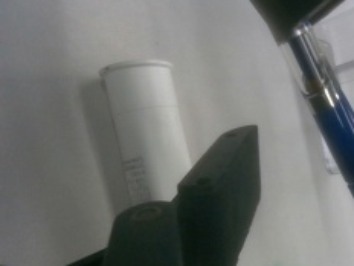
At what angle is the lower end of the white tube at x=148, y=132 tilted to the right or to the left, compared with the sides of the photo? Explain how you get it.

Ends: lower x=161, y=201; upper x=136, y=60
Result: Right by 10°

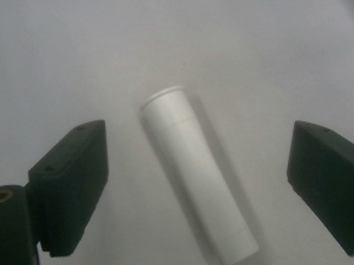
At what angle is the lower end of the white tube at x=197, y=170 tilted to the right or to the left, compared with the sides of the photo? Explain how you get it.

Ends: lower x=240, y=260; upper x=159, y=92
Result: Right by 26°

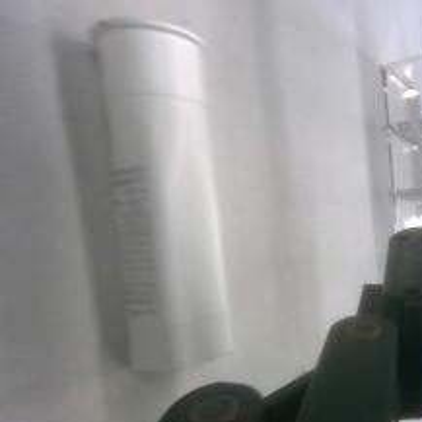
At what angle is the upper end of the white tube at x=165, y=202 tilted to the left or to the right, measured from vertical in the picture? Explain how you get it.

Ends: upper x=151, y=22; lower x=180, y=369
Result: Left by 5°

